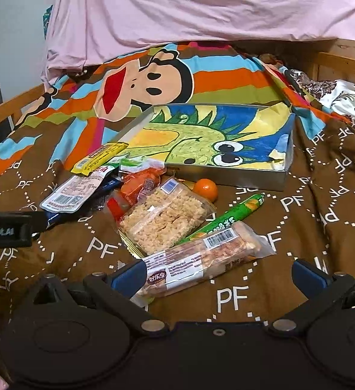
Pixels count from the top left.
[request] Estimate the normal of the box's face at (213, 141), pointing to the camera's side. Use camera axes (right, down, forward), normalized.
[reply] [-0.22, -0.72, -0.66]
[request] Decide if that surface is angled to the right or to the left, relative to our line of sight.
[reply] Left
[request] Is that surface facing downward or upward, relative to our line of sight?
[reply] Up
